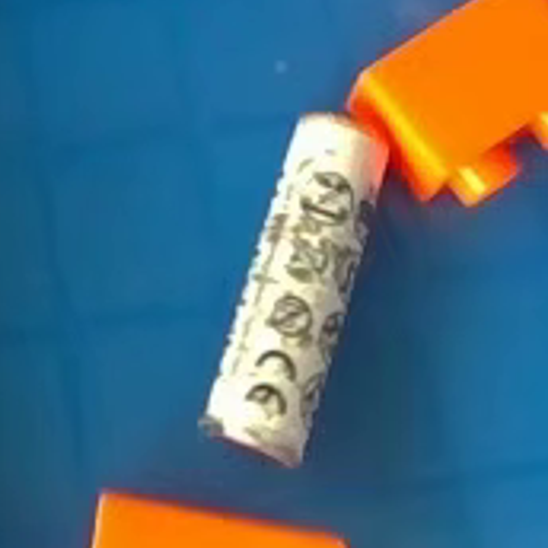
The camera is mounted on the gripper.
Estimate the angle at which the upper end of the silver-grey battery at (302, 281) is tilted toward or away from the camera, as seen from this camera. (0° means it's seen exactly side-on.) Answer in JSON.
{"direction": "away", "degrees": 16}
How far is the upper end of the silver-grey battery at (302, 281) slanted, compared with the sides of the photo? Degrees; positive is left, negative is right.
-16
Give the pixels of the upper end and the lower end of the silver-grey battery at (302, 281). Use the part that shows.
(349, 118) and (253, 452)
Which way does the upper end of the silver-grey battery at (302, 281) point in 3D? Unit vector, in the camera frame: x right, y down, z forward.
x=0.30, y=-0.92, z=0.27
